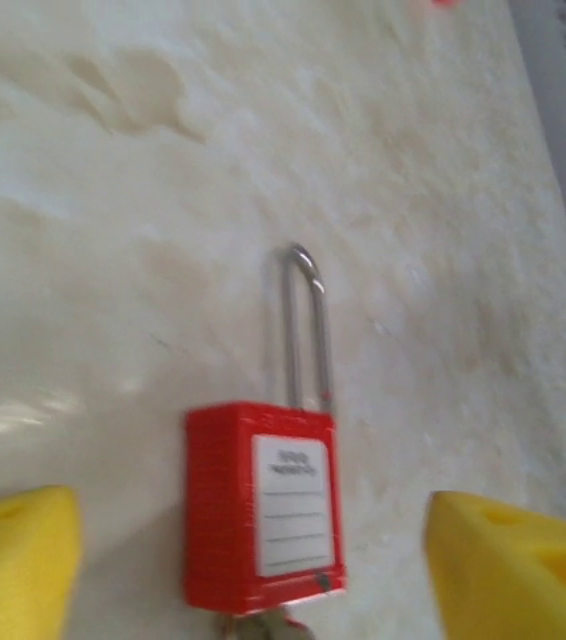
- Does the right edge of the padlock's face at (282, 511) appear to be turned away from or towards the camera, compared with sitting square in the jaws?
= away from the camera
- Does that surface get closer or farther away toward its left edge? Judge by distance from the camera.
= closer
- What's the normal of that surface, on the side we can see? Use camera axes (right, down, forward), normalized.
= [0.74, -0.24, -0.62]
